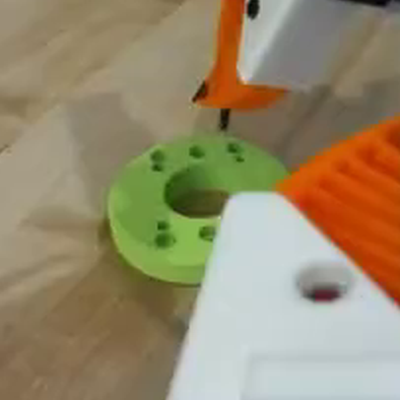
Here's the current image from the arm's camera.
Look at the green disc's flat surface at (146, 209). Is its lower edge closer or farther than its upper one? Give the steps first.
Normal (right, down, forward): (-0.07, -0.69, -0.72)
Result: Closer.
